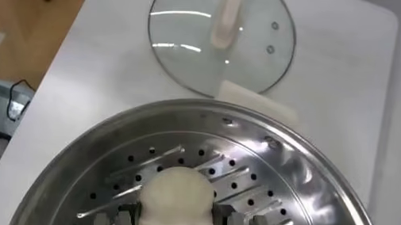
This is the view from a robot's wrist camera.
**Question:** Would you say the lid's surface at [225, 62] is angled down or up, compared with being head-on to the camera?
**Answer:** up

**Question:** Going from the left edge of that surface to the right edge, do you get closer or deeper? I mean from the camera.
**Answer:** deeper

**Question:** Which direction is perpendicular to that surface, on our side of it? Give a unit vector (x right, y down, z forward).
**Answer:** (0.19, -0.36, -0.91)

